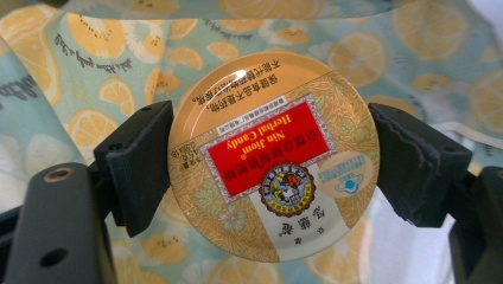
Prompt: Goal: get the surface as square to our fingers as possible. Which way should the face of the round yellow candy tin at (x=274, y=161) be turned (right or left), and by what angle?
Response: Turn it right by 1°

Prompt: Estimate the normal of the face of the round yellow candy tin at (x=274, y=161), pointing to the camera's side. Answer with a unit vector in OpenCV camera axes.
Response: x=-0.02, y=0.04, z=-1.00

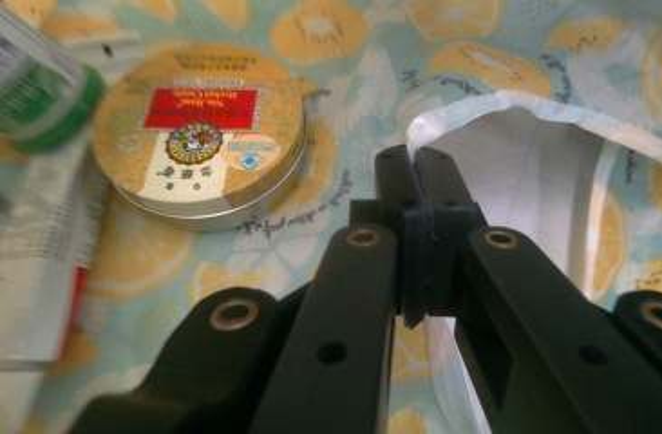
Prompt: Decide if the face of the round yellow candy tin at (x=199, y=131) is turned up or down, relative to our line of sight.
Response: Up

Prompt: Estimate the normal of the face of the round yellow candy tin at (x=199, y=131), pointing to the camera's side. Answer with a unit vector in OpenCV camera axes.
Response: x=0.08, y=-0.33, z=-0.94

